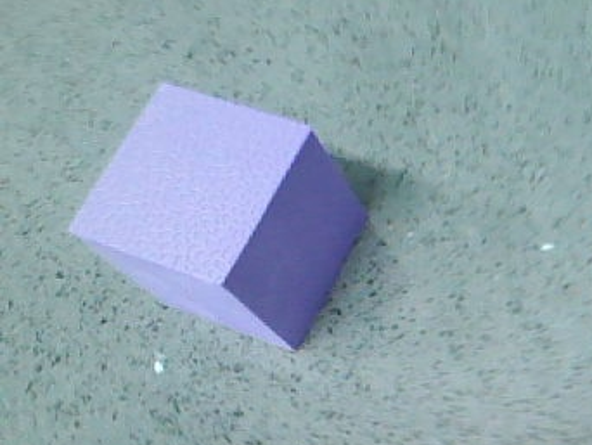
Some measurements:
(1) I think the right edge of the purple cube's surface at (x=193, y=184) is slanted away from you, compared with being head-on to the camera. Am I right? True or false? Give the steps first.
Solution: Normal (right, down, forward): (-0.38, -0.47, -0.80)
Result: False.
